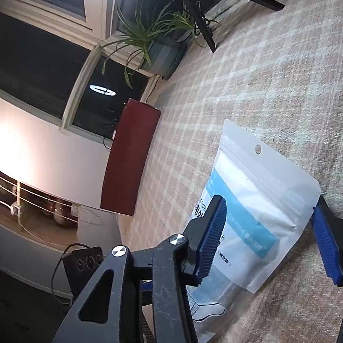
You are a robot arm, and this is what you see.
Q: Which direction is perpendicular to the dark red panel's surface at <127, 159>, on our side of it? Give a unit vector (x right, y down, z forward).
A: x=0.30, y=0.17, z=-0.94
